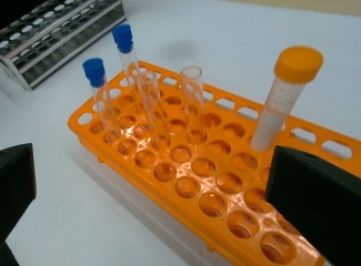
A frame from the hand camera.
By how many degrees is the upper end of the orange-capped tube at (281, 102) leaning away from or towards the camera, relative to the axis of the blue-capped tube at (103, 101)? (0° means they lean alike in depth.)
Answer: Towards by 8°.
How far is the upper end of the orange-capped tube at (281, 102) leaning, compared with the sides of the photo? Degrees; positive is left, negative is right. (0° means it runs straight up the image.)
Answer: -26
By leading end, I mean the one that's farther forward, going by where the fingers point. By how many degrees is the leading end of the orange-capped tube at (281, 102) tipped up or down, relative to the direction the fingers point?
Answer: Down by 53°.
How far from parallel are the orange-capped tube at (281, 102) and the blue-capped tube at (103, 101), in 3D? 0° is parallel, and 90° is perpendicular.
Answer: 9°.
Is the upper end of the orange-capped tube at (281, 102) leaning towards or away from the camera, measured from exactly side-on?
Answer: Towards.
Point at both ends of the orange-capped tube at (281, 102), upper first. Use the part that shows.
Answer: (308, 47) and (257, 150)
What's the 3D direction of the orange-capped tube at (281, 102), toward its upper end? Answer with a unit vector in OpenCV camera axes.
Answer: (0.00, -0.57, -0.82)
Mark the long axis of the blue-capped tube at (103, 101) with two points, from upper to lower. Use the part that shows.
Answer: (91, 58) and (115, 142)
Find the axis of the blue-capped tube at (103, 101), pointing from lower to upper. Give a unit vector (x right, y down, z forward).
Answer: (-0.01, -0.70, -0.72)
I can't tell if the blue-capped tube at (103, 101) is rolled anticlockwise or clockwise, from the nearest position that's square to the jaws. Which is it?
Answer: Anticlockwise.
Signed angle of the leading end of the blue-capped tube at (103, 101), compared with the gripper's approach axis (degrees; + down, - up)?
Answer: 62
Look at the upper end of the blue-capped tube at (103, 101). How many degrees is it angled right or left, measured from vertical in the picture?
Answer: Left by 16°.
